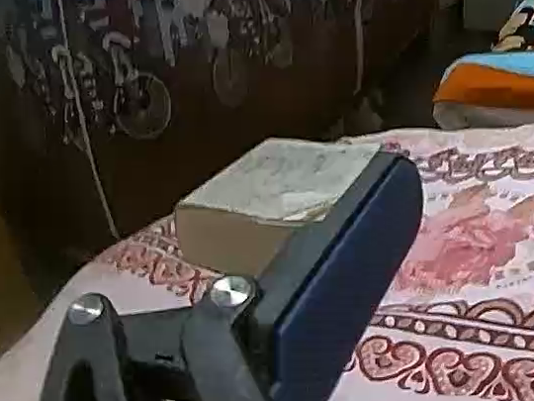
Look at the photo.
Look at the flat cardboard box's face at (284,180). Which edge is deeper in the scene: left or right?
The left edge.
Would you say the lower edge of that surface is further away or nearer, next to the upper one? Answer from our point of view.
Nearer.
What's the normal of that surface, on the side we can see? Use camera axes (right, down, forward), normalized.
x=-0.14, y=-0.92, z=-0.36
